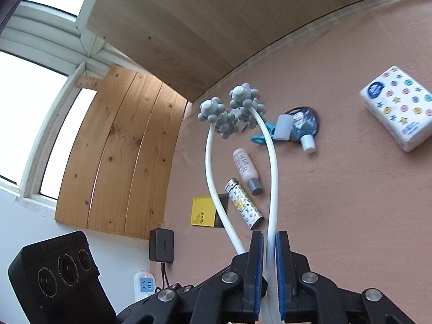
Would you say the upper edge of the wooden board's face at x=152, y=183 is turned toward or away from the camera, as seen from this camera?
Away from the camera
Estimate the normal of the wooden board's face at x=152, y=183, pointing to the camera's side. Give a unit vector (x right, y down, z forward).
x=0.38, y=-0.28, z=-0.88
